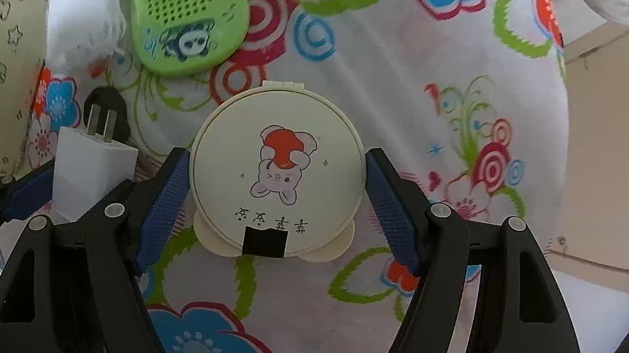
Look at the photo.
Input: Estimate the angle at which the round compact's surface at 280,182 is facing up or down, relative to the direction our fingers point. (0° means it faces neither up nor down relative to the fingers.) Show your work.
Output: Normal (right, down, forward): x=0.13, y=0.12, z=-0.98
Fingers: x=-0.12, y=-0.56, z=0.82
Result: Up by 28 deg
